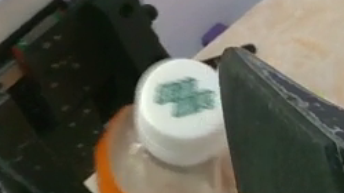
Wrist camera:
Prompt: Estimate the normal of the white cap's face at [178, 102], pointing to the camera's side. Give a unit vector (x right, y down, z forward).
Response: (-0.17, -0.48, -0.86)

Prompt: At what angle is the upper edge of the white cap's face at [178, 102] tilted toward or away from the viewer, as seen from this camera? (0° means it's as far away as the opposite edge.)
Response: 29° away

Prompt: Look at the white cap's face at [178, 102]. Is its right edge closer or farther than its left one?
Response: closer

